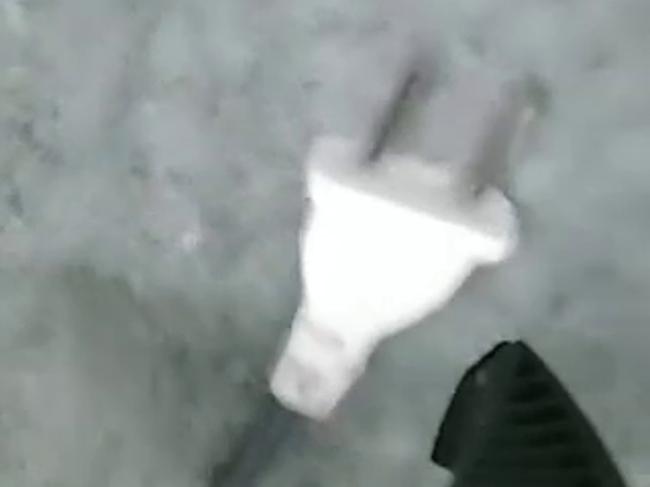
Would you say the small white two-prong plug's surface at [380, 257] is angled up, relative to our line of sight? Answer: No
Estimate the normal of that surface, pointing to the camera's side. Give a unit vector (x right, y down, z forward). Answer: x=-0.03, y=0.52, z=-0.85
